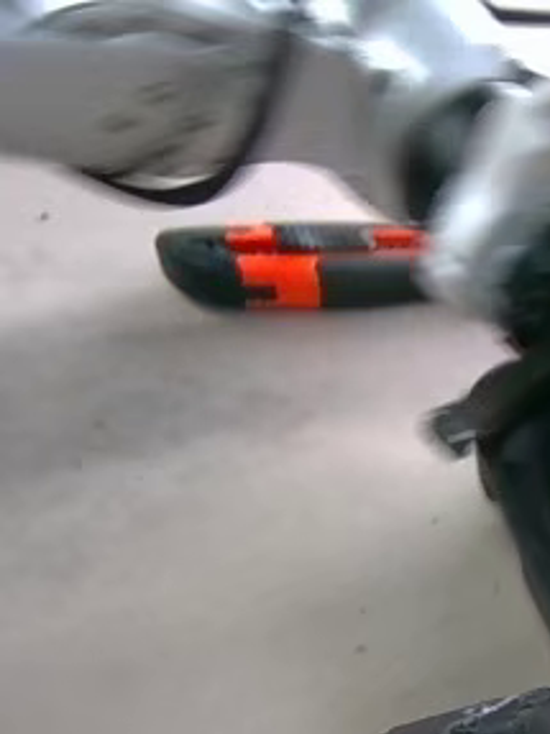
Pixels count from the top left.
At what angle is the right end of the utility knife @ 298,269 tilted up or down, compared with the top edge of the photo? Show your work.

Ends: right 424,265; left 160,272
Result: Up by 1°

